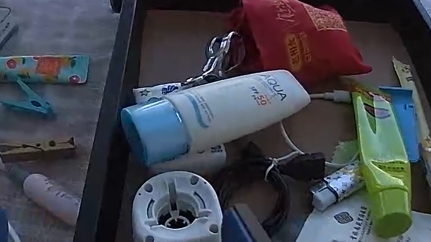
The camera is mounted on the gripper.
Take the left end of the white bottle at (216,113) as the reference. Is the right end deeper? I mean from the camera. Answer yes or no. yes
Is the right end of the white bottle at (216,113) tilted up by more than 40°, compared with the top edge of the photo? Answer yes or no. no
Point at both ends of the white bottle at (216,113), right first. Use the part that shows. (304,82) and (127,142)
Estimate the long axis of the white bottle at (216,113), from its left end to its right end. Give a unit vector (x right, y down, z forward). x=0.82, y=-0.28, z=0.50
